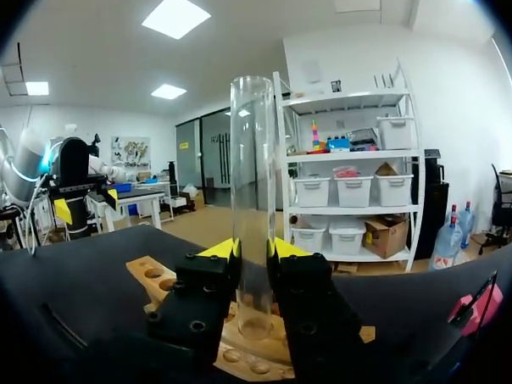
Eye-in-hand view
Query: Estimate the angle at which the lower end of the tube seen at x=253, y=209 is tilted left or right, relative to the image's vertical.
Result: 2° right
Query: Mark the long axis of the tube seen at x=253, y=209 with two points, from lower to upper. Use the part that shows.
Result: x=258, y=339 and x=251, y=76
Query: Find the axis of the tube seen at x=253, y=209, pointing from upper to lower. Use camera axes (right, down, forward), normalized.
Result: (0.02, 1.00, -0.02)
